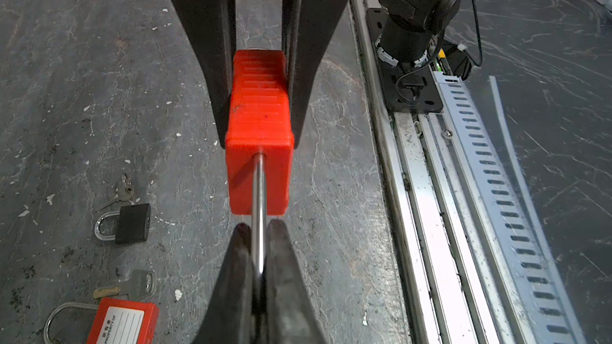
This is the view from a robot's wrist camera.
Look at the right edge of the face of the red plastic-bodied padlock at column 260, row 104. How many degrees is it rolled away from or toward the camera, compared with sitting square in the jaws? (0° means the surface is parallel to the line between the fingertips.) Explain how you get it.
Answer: Normal (right, down, forward): [0.12, -0.59, -0.80]
Line between the fingertips: [0.99, -0.03, 0.14]
Result: away by 1 deg
